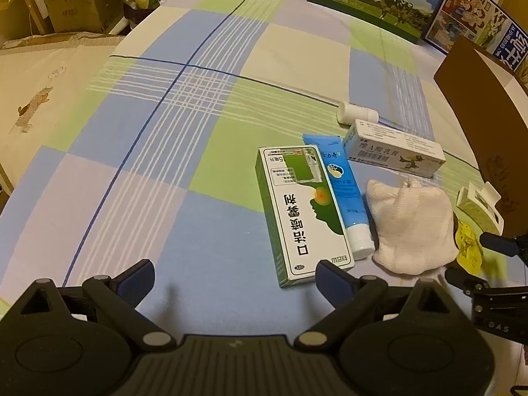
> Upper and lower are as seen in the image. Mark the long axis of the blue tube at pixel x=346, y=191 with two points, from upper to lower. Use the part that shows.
x=323, y=125 and x=364, y=258
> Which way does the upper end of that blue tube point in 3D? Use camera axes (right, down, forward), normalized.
[-0.03, -0.75, 0.66]
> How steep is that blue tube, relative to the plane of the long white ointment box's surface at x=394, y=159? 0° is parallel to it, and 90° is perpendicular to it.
78 deg
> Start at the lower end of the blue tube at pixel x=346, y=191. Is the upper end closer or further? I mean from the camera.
further
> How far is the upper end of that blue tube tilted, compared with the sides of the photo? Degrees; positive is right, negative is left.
-17
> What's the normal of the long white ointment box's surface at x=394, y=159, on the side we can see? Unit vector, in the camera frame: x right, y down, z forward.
[-0.07, 0.86, -0.51]
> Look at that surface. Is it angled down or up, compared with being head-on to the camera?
down
